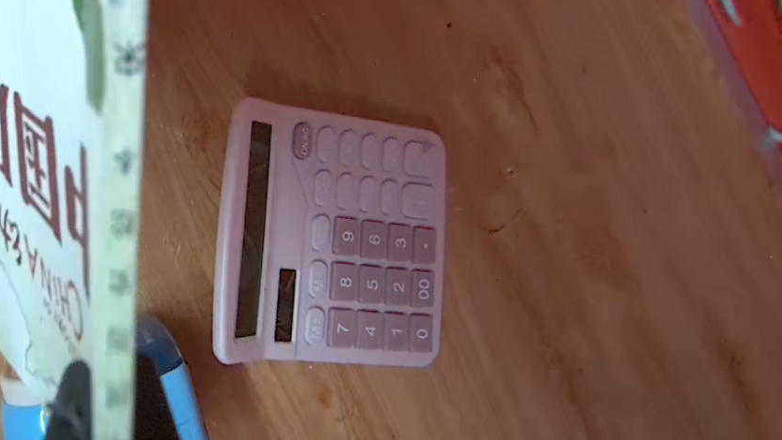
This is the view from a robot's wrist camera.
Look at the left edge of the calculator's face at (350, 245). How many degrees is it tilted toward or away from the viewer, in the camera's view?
37 degrees toward

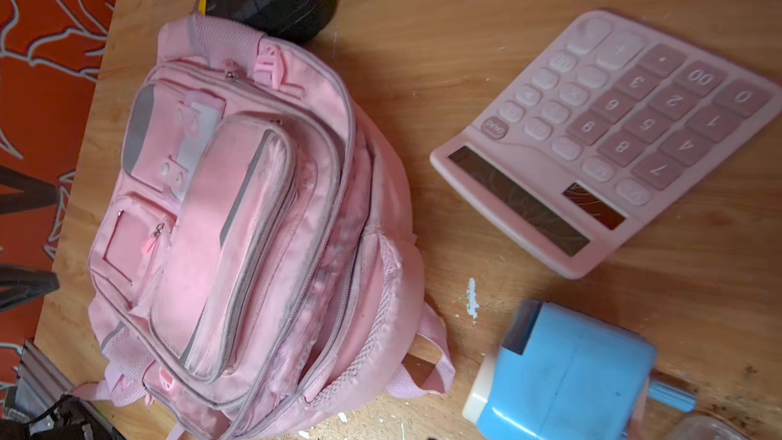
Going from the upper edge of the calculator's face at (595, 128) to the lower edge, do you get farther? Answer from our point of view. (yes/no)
no

